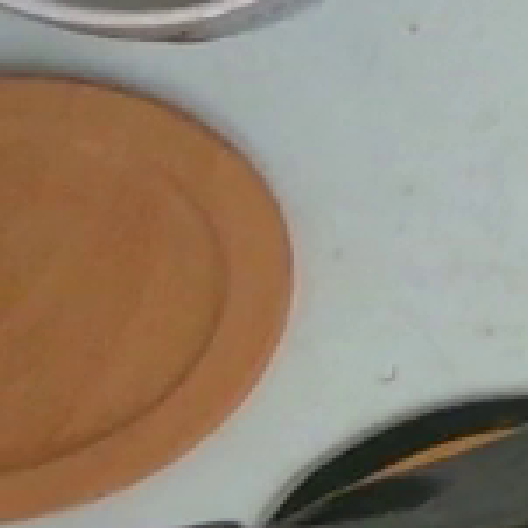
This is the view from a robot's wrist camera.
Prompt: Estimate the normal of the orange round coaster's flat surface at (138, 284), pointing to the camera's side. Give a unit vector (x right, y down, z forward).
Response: (-0.07, 0.00, -1.00)

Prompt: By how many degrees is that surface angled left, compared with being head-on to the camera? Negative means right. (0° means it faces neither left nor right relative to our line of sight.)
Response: 7

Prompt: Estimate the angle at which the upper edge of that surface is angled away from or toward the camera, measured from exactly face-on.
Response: 0°.

